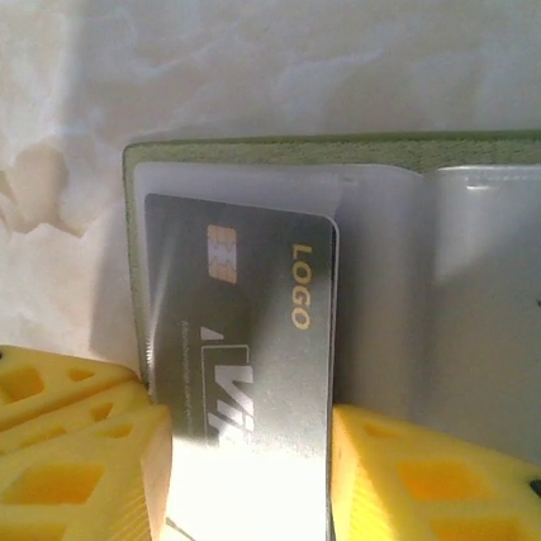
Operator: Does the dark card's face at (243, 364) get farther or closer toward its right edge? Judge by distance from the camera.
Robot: Closer
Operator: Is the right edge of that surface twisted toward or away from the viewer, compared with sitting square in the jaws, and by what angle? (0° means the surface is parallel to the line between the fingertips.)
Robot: 36 degrees toward the viewer
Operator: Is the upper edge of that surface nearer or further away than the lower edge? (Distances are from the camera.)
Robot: Nearer
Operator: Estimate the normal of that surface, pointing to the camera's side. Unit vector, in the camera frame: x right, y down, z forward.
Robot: (-0.55, 0.22, -0.80)
